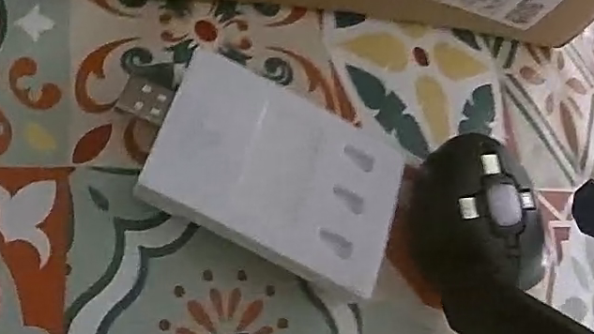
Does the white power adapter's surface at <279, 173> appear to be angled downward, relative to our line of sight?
Nope
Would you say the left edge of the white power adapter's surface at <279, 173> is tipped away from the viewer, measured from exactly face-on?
Nope
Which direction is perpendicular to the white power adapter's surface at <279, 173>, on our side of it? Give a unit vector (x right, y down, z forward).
x=0.41, y=-0.34, z=-0.85
